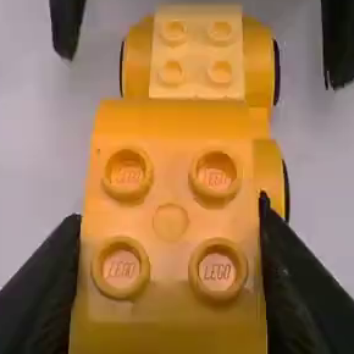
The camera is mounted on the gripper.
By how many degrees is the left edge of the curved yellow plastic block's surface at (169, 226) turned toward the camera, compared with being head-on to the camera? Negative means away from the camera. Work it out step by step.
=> Normal (right, down, forward): [-0.02, -0.24, -0.97]
Result: -2
